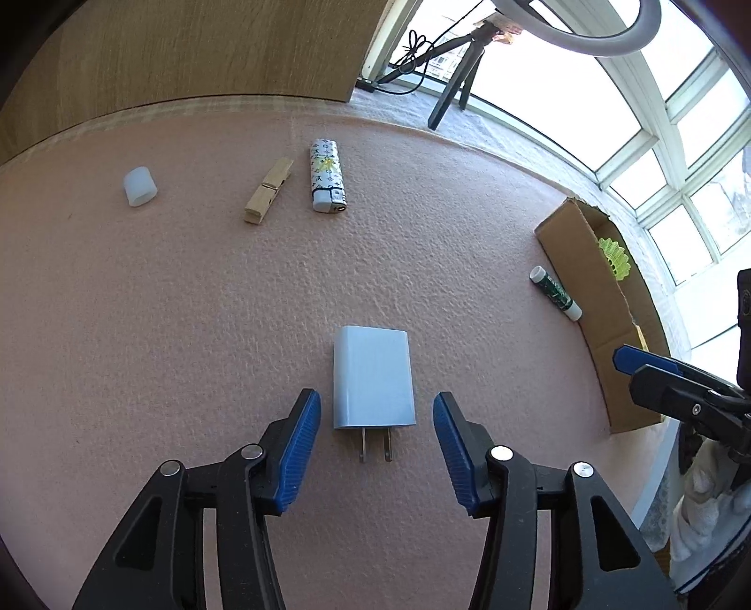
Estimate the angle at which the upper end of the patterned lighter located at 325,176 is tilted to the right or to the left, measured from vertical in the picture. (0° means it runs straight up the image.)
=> To the left by 4 degrees
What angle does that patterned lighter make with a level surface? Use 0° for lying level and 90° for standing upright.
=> 1 degree
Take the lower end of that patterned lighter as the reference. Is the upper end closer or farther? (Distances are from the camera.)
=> Farther
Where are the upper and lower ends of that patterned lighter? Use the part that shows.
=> 323,138 and 329,214
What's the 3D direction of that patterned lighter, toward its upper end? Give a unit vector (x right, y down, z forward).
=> x=-0.16, y=-0.90, z=0.40
